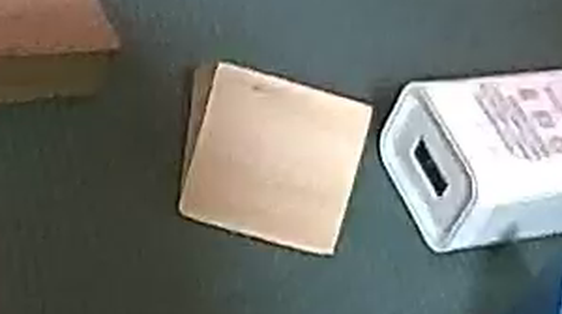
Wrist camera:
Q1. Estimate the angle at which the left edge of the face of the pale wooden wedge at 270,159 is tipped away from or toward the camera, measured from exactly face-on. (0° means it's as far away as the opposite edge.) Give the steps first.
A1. Normal (right, down, forward): [0.24, 0.07, -0.97]
Result: Toward the camera by 13 deg

